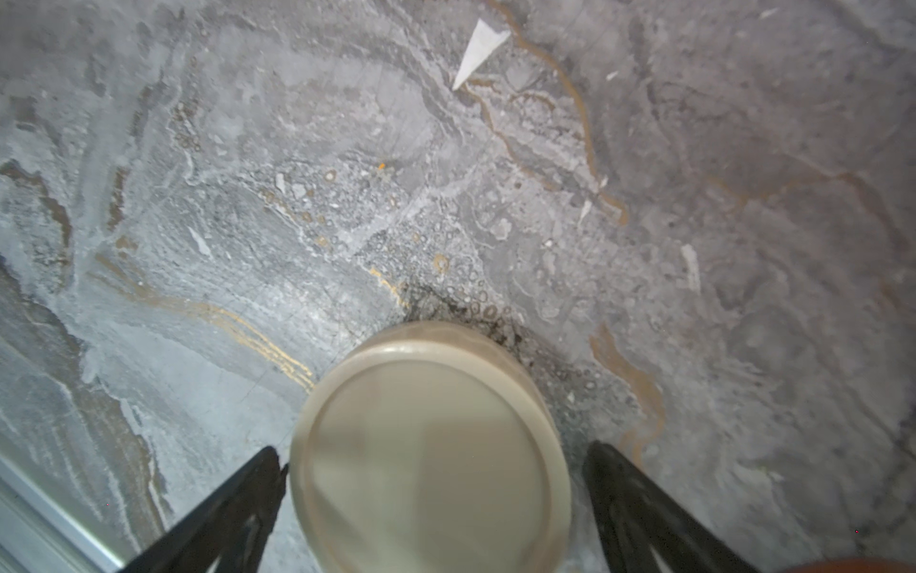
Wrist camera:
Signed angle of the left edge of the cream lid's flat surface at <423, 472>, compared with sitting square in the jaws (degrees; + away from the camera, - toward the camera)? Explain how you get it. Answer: Normal (right, down, forward): x=-0.08, y=0.15, z=-0.98
Line between the fingertips: x=1.00, y=0.01, z=0.05
Result: 8
